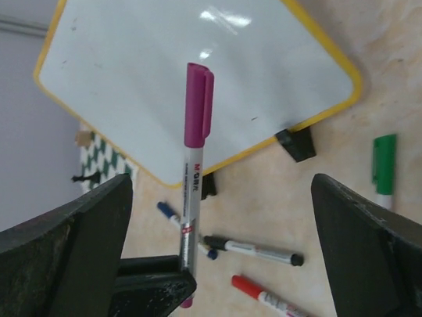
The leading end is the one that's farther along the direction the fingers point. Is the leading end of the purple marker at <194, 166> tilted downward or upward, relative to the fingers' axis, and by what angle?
up by 56°
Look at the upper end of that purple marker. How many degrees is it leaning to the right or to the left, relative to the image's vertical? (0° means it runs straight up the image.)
right by 4°
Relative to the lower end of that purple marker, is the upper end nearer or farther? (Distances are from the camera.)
nearer
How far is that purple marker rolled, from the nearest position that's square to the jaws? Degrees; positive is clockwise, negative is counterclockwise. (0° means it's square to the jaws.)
6
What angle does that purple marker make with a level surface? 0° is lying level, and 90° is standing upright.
7°
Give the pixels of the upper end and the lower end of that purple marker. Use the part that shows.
<201, 63> and <186, 276>
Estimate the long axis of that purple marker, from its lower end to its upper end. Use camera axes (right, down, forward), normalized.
(0.08, -0.93, -0.35)
